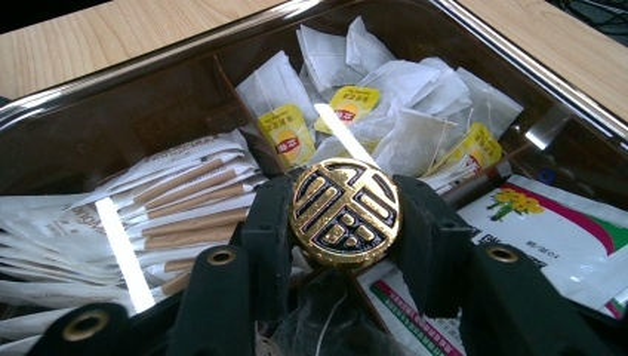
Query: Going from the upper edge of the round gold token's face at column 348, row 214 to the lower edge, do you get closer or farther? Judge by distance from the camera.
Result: closer
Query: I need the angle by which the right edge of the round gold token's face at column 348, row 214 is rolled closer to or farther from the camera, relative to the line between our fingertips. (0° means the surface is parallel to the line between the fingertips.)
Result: 3 deg closer
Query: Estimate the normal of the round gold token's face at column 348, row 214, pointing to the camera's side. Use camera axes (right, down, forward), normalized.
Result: [-0.05, -0.50, -0.87]
